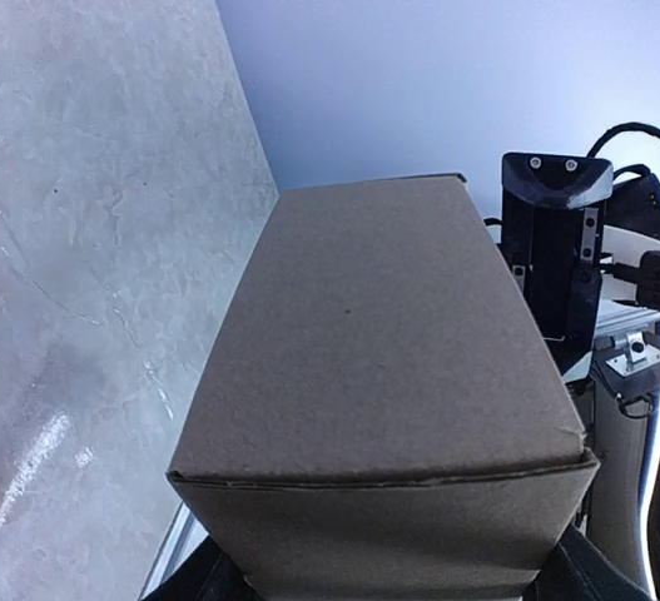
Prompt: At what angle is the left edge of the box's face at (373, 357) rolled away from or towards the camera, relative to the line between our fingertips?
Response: 2 degrees away from the camera

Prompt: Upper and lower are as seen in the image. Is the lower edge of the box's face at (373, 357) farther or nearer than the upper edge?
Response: nearer

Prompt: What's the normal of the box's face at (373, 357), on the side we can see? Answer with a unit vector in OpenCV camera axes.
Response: (-0.13, -0.81, -0.58)

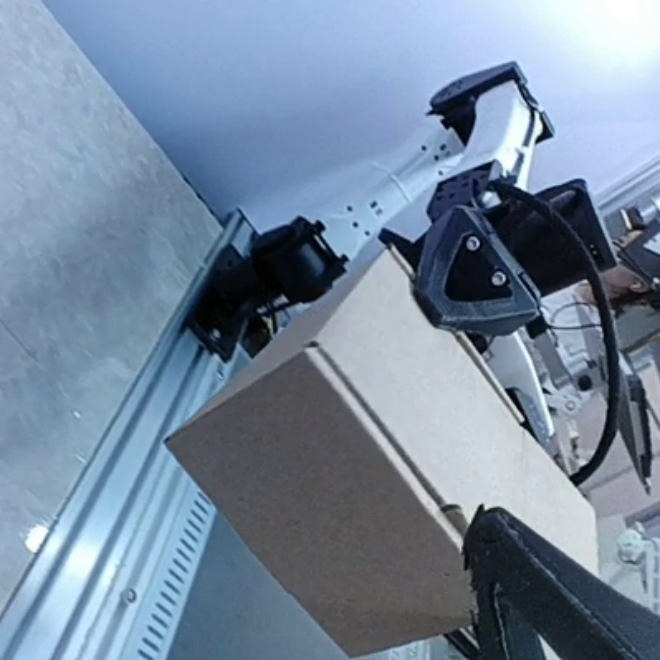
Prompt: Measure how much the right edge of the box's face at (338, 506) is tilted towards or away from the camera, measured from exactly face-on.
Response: 21 degrees towards the camera

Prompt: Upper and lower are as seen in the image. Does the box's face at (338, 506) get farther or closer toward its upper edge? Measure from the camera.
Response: closer

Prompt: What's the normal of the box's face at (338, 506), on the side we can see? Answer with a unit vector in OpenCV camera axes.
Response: (-0.30, 0.32, -0.90)

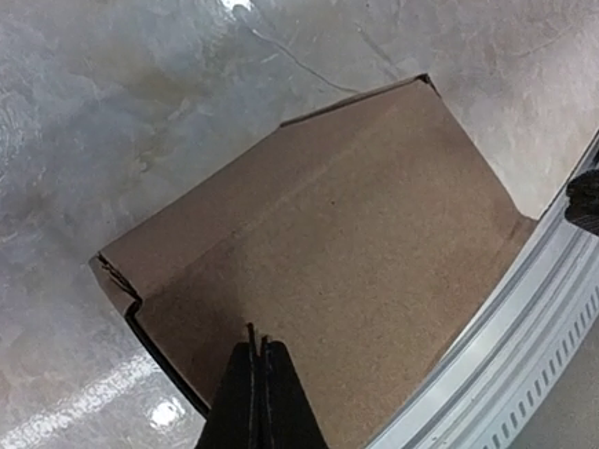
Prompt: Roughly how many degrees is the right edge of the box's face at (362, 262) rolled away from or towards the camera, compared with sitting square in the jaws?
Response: 17 degrees away from the camera

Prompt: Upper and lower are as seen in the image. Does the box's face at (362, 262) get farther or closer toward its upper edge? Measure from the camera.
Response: farther

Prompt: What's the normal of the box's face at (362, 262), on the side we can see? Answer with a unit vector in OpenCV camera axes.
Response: (0.36, -0.21, -0.91)

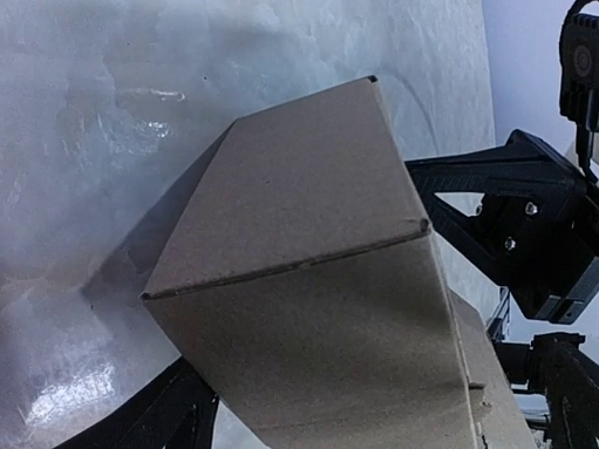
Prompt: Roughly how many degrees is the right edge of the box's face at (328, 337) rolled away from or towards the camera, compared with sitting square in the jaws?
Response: 5 degrees away from the camera

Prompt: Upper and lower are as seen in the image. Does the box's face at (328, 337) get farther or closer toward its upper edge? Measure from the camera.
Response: closer

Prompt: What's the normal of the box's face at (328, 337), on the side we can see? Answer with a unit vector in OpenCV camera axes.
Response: (-0.07, 0.50, -0.86)

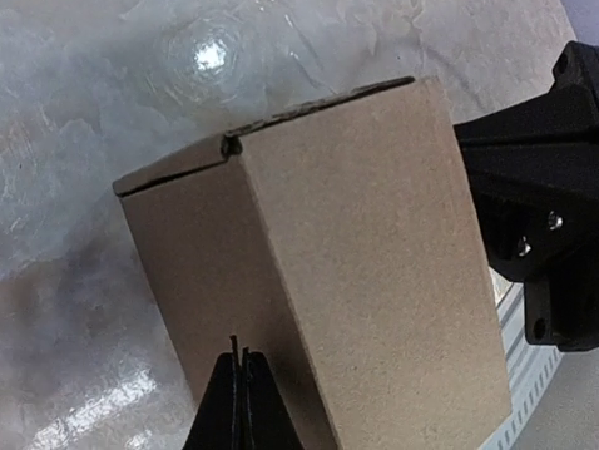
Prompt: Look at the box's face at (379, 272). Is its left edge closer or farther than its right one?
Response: closer

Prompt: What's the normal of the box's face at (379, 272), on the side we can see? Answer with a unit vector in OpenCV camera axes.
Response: (0.48, 0.02, -0.88)

